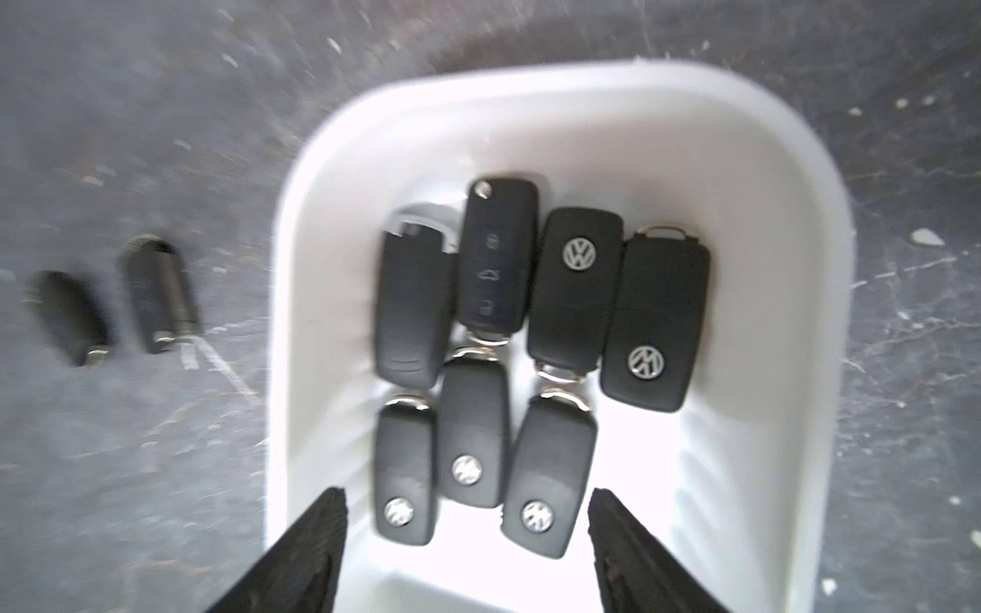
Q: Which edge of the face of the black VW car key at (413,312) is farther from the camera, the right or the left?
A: the left edge
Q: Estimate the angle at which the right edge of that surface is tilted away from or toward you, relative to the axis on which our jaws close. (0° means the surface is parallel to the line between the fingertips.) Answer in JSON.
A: {"direction": "toward", "degrees": 11}
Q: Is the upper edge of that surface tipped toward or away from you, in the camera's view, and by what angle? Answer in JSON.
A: {"direction": "toward", "degrees": 4}
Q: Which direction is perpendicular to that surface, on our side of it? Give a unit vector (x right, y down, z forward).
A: [-0.15, 0.05, -0.99]
